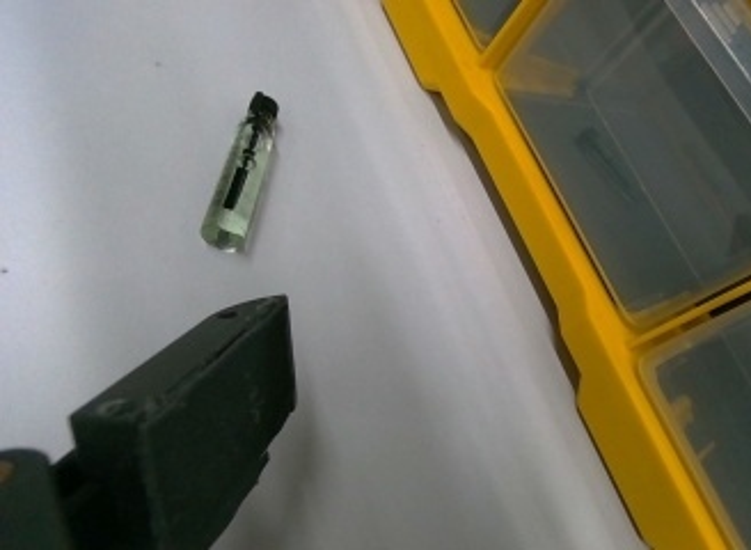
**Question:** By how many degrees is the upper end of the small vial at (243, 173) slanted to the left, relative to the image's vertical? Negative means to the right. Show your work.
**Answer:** Ends: upper (269, 96); lower (218, 249)
Result: -19

